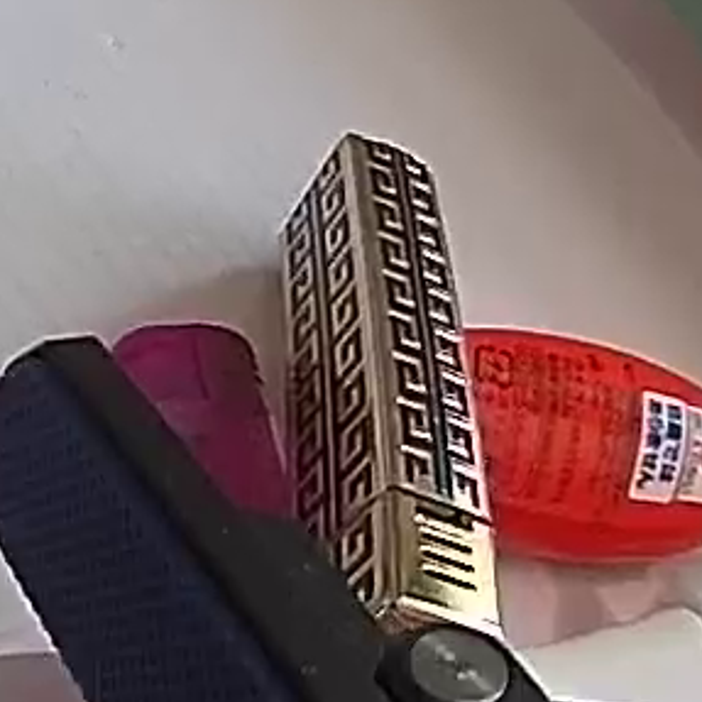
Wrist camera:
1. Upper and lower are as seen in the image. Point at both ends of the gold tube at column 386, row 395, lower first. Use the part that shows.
column 420, row 654 and column 333, row 139
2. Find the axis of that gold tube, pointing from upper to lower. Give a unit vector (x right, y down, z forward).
[0.15, 0.70, -0.70]
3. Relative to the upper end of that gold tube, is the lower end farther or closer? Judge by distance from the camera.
Closer
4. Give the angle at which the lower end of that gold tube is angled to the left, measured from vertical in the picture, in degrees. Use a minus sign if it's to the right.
-10
